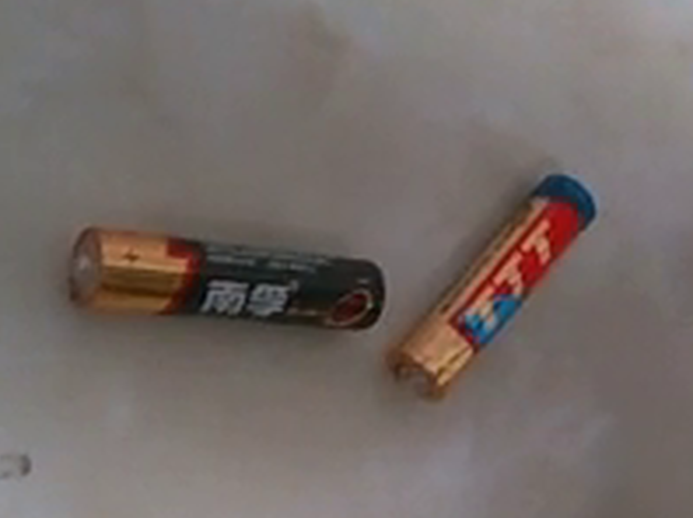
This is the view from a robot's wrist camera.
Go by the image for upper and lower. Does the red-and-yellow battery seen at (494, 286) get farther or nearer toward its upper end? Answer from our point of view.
farther
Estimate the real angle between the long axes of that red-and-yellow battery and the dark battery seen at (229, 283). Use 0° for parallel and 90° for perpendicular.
49 degrees
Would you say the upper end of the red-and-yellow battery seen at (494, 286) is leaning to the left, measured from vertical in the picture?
no
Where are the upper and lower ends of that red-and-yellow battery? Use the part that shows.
(579, 183) and (410, 387)
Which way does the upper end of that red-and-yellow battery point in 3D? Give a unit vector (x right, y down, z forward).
[0.61, -0.68, 0.41]
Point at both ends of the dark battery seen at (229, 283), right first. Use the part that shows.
(383, 300) and (70, 266)
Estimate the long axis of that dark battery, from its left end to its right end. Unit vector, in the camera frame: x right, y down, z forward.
[0.83, 0.11, 0.54]
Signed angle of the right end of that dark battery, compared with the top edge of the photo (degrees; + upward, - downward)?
-6
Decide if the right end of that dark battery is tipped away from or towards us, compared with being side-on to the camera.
away from us
